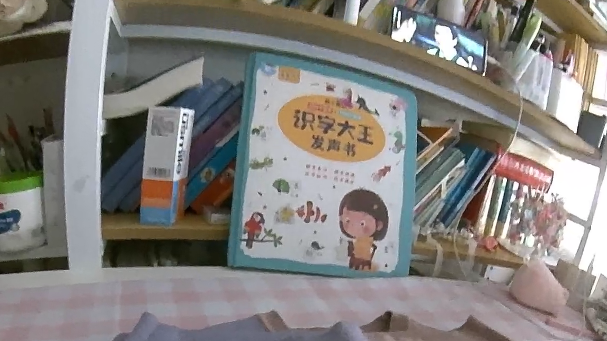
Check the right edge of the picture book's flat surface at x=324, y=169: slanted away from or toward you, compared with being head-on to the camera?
Away from me

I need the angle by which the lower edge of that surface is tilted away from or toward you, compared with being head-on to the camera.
Toward me by 13 deg

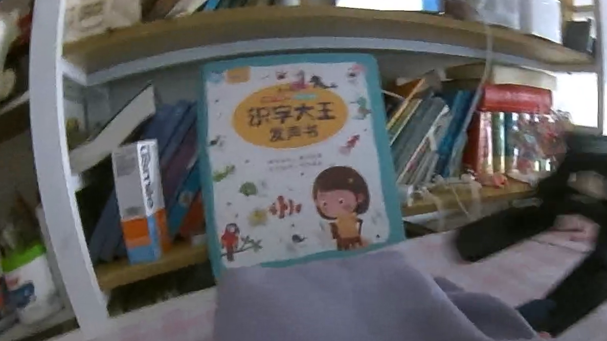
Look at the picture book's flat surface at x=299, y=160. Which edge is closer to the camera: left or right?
The left edge

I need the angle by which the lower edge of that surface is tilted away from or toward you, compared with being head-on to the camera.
Toward me by 17 deg

